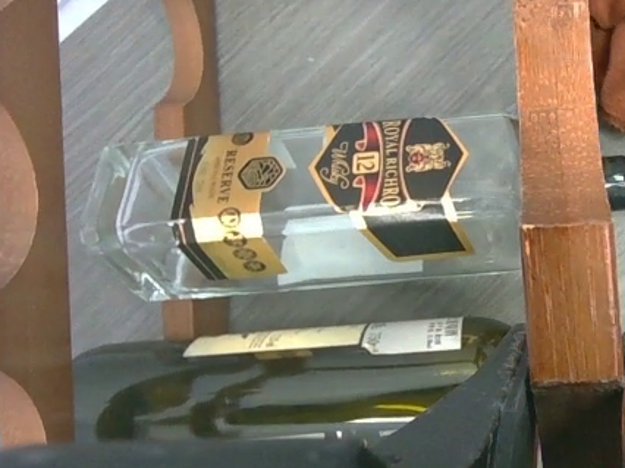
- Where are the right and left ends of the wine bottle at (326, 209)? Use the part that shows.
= (521, 188) and (82, 235)
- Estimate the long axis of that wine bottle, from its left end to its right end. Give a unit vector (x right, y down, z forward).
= (0.91, -0.11, -0.39)
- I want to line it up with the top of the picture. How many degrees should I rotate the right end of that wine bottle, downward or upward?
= turn it down by 6°
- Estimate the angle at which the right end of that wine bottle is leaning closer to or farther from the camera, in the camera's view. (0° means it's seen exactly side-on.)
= closer by 24°
